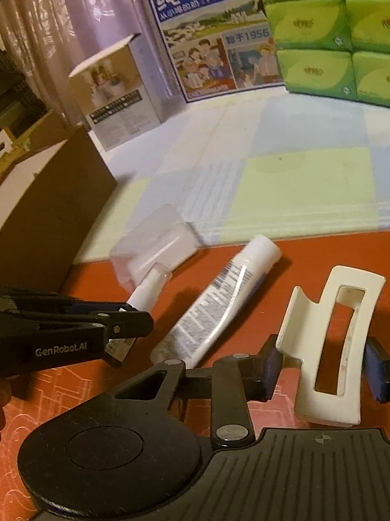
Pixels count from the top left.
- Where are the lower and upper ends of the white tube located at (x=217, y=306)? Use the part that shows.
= (x=164, y=372) and (x=273, y=242)
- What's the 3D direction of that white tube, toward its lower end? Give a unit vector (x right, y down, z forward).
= x=-0.66, y=0.75, z=0.06
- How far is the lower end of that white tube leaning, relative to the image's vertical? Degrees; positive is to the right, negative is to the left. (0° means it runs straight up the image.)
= -40
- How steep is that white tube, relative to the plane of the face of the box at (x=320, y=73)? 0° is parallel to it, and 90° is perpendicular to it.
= 76°
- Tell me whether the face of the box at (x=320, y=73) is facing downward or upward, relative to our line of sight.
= Down
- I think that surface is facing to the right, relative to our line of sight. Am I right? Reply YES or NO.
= NO
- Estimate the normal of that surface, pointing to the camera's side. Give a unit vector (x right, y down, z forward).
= x=-0.65, y=0.74, z=-0.18
